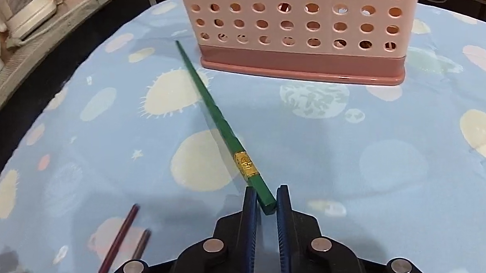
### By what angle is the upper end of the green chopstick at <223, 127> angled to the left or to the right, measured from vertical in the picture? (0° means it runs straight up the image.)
left by 30°

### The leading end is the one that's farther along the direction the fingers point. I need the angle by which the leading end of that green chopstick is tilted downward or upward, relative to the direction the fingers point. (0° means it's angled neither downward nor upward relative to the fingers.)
up by 28°

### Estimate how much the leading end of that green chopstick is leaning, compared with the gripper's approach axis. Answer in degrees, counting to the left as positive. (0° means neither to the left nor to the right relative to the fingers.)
30

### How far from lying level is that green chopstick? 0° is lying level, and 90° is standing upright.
3°

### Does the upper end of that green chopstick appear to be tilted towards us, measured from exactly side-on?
no

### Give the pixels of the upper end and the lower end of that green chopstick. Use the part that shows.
<176, 40> and <274, 212>

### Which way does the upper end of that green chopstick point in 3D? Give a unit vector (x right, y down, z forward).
(-0.40, -0.62, 0.67)

